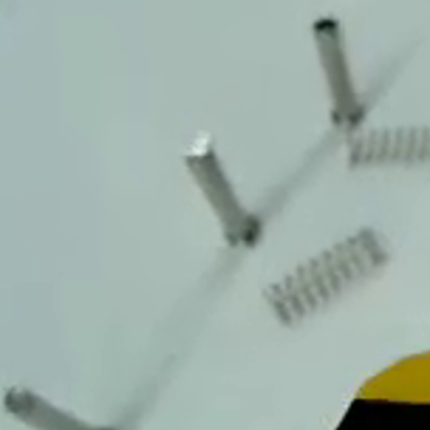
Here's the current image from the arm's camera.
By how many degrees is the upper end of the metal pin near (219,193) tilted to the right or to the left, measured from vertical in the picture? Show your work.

Ends: upper (189,141); lower (251,243)
Result: Left by 31 degrees

